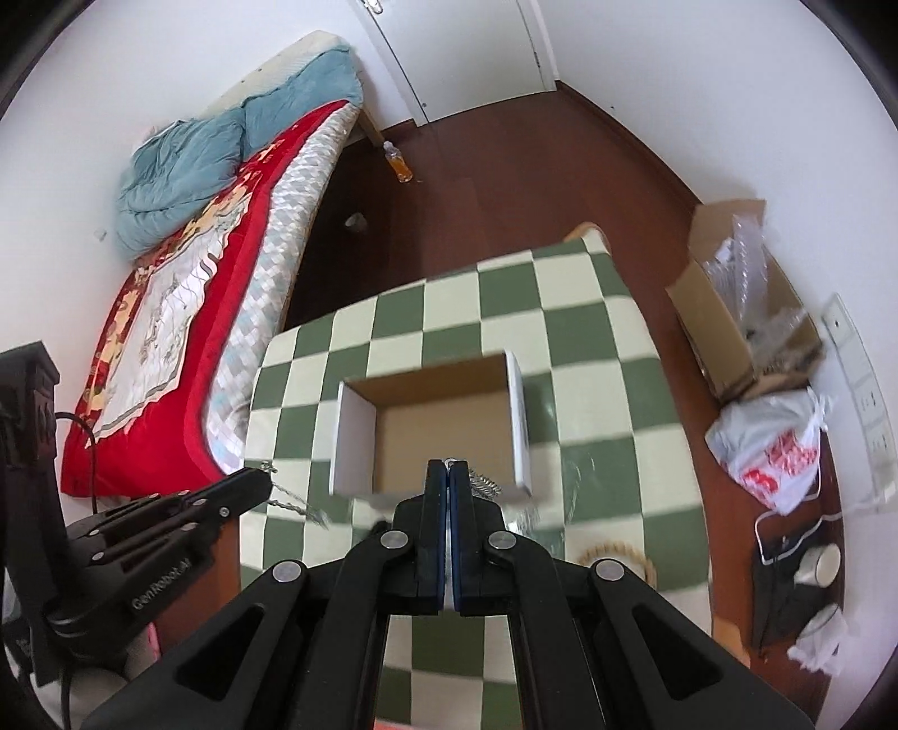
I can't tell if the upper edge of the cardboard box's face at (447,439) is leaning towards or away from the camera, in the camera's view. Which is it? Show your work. Normal (right, down, forward): [-0.33, -0.44, -0.83]
Result: Away
